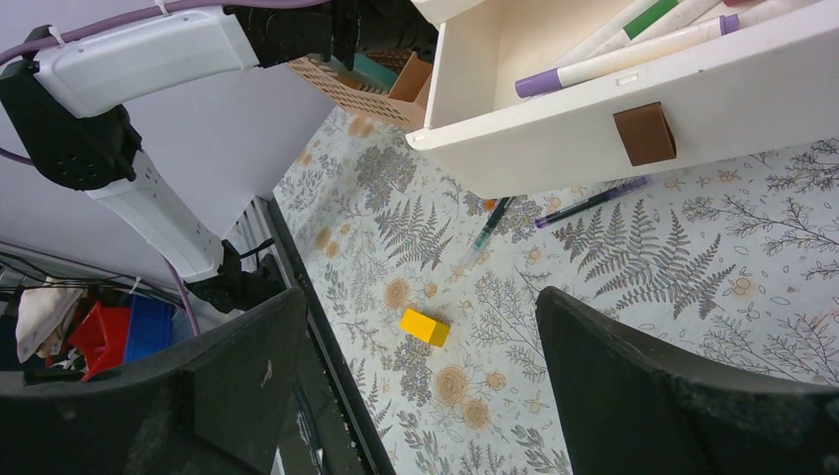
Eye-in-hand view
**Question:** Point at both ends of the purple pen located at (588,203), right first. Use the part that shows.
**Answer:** (646,179) and (535,225)

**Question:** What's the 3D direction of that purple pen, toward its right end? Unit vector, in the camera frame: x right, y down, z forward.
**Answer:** (0.79, -0.37, -0.49)

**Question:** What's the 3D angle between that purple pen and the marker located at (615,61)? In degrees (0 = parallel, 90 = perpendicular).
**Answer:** 14 deg

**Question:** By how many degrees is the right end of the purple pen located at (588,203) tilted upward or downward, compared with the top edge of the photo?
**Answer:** 23 deg up

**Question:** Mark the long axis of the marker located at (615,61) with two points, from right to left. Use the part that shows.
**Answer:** (738,22) and (516,92)

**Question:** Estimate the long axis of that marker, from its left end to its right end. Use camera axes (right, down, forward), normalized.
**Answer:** (0.86, -0.14, -0.50)

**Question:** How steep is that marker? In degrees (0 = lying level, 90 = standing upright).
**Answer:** 8 deg

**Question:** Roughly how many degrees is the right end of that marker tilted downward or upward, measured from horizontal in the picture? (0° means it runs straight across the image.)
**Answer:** 17 deg up

